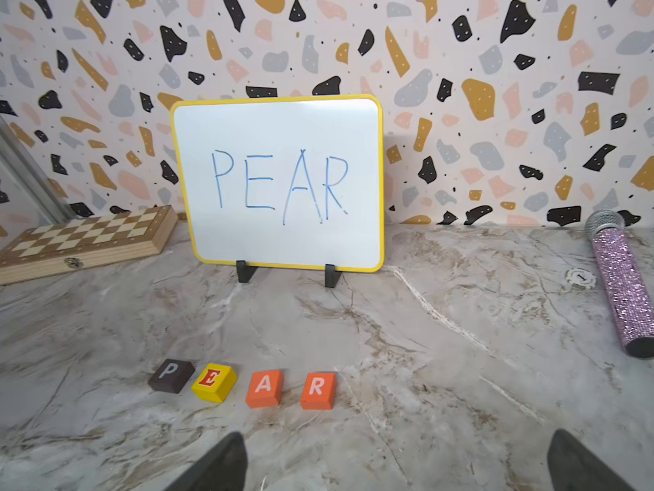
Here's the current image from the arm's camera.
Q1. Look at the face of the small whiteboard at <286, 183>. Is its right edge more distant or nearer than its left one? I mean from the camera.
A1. nearer

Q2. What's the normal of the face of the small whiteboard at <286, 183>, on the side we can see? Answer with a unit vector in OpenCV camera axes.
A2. x=-0.38, y=0.21, z=-0.90

